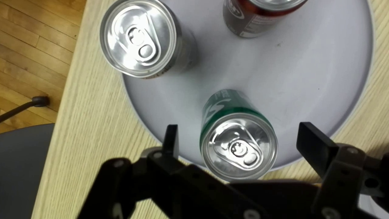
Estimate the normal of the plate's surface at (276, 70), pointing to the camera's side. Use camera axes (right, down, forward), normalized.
(-0.08, 0.17, -0.98)

